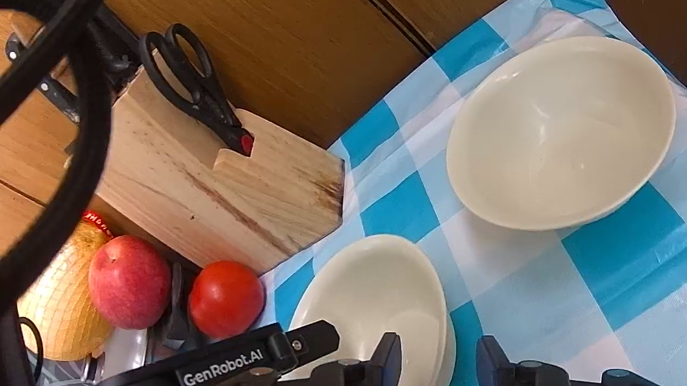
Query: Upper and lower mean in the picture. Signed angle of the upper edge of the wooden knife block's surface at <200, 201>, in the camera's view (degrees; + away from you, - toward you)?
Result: -51
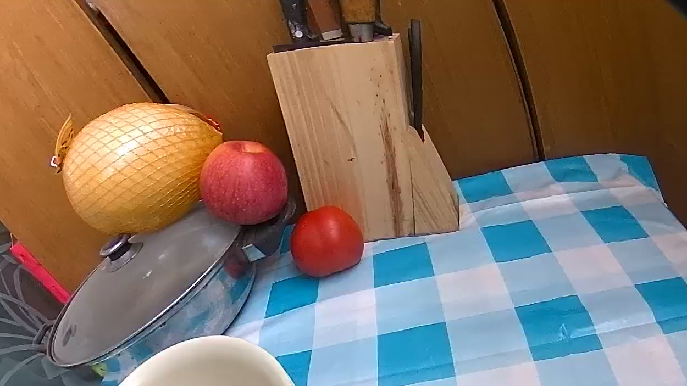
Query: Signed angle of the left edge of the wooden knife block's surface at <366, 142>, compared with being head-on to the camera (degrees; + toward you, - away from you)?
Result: -10
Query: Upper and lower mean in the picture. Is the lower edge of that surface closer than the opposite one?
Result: no
